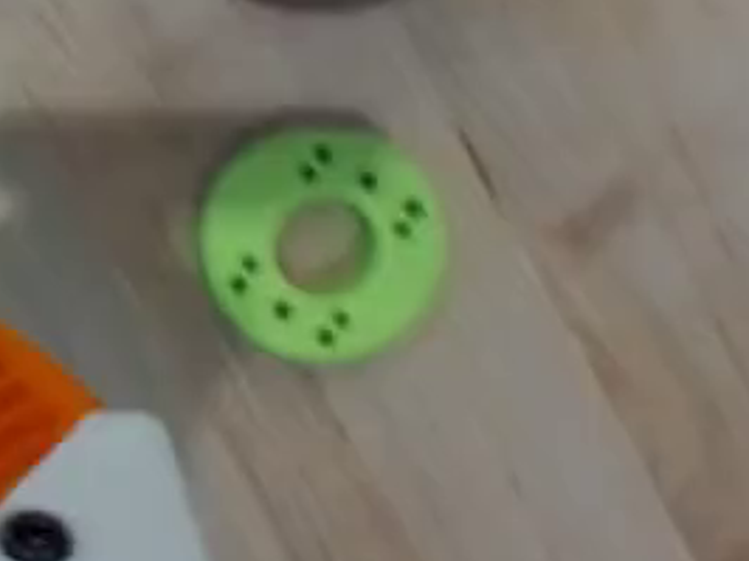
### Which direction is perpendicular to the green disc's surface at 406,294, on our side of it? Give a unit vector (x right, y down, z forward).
[0.30, 0.14, -0.94]

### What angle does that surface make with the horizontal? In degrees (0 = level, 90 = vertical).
1 deg.

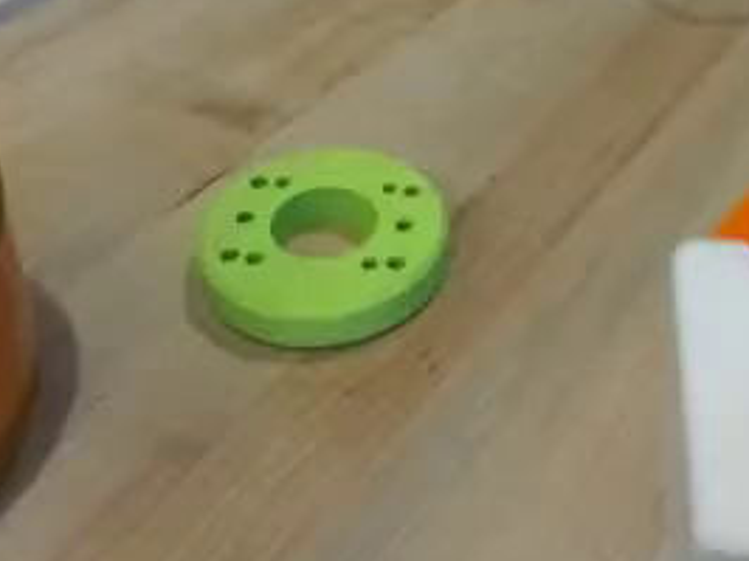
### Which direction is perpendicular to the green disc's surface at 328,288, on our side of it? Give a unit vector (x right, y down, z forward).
[-0.07, -0.67, -0.74]

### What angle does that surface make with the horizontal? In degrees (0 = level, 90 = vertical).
1 deg.

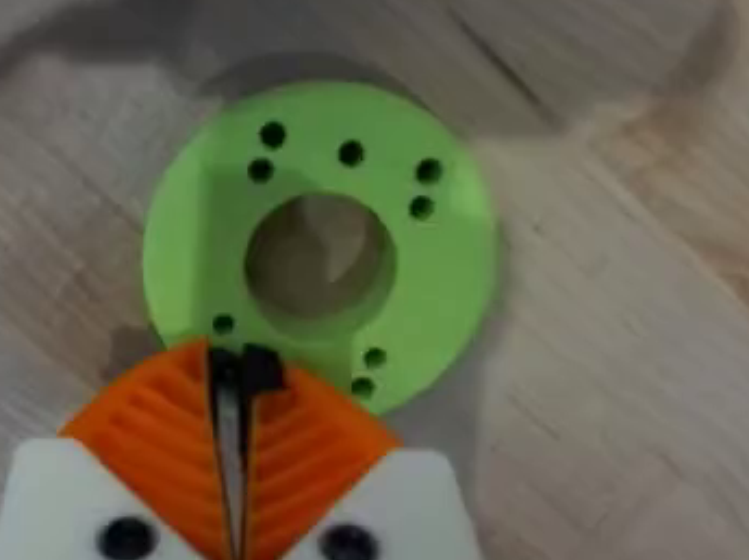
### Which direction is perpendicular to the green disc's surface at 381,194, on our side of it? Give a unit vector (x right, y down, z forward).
[0.16, 0.25, -0.95]

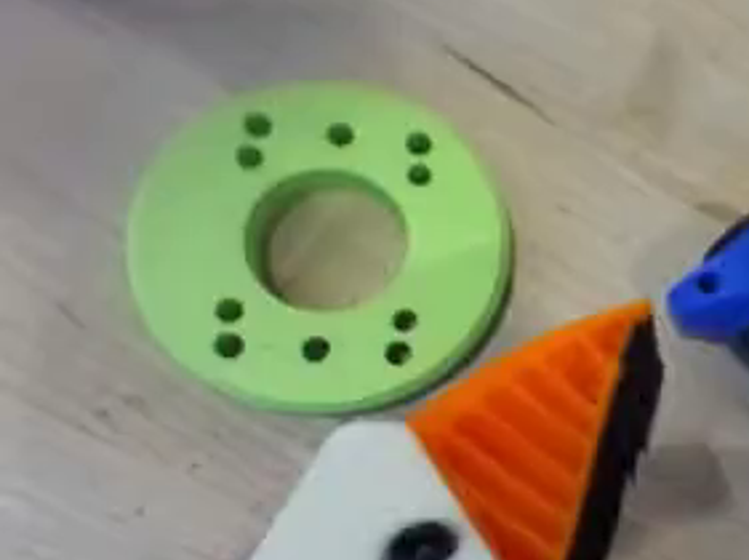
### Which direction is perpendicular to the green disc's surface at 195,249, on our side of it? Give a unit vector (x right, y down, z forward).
[-0.10, -0.18, -0.98]

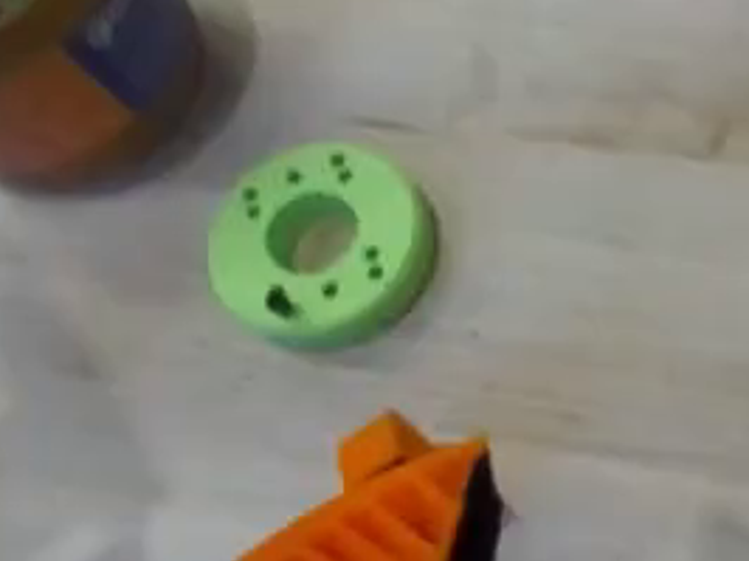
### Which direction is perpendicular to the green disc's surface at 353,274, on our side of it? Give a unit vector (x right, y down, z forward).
[-0.36, -0.44, -0.82]

